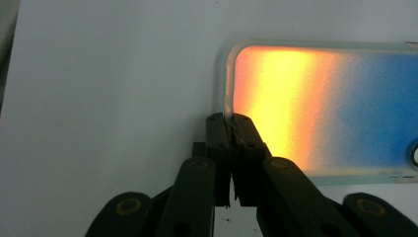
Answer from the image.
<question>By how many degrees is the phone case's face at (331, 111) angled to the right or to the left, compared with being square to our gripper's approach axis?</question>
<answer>7 deg right</answer>
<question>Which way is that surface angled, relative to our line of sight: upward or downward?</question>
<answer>Down</answer>
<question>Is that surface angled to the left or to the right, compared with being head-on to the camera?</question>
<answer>Right</answer>
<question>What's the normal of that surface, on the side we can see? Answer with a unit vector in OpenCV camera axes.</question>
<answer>x=0.12, y=0.21, z=-0.97</answer>
